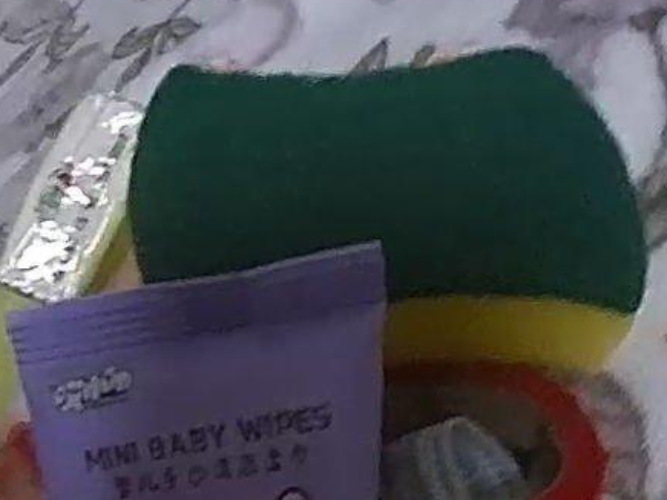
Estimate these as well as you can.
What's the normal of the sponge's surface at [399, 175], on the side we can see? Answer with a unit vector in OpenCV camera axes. [0.02, -0.62, -0.78]
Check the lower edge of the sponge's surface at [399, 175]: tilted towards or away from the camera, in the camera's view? Towards
